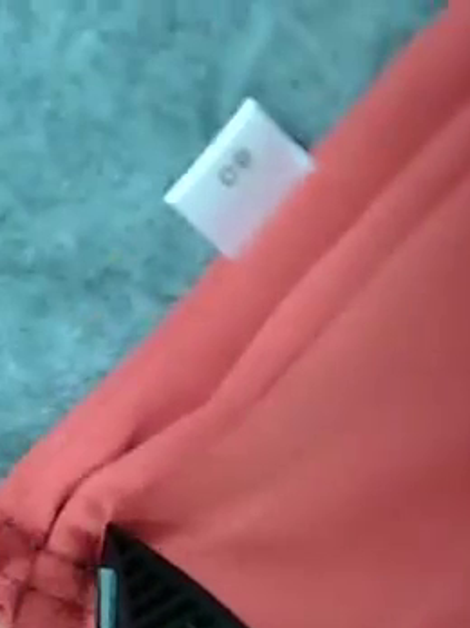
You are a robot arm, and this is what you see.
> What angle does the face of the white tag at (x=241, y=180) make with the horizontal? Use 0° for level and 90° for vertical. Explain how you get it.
Normal (right, down, forward): (0.23, 0.32, -0.92)
Up: (0.24, 0.32, -0.92)
Result: 0 degrees
